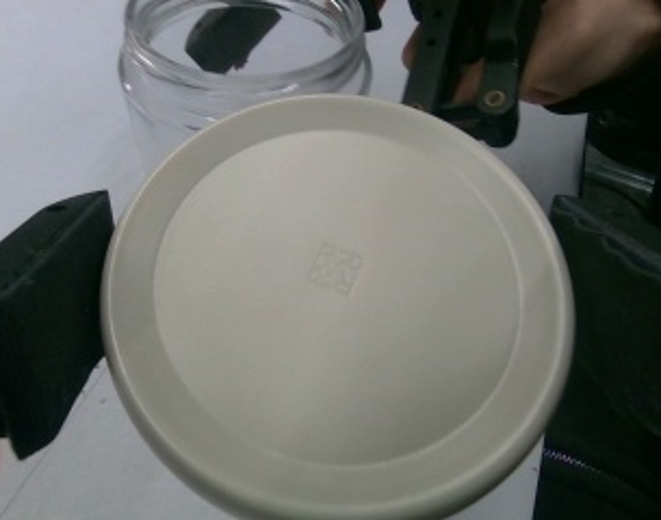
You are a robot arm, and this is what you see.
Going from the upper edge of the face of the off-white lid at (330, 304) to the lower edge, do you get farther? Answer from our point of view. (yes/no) no
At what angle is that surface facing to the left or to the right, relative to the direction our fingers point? left by 2 degrees
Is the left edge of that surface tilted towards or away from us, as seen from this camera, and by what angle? towards by 2 degrees
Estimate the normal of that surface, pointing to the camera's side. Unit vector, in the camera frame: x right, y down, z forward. (0.04, -0.38, -0.92)
